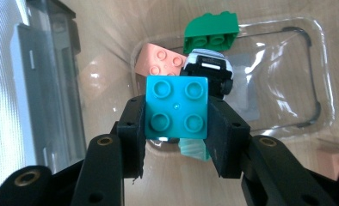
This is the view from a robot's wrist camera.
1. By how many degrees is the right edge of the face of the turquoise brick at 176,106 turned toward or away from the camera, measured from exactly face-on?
4 degrees away from the camera
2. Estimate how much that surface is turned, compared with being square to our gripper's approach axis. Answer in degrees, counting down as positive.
-21
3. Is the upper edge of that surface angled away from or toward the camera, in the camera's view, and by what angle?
3 degrees away from the camera
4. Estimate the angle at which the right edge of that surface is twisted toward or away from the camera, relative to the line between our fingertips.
3 degrees toward the camera
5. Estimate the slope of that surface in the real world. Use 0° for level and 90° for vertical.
5 degrees
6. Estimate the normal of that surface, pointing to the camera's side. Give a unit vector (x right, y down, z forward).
x=0.03, y=-0.06, z=-1.00
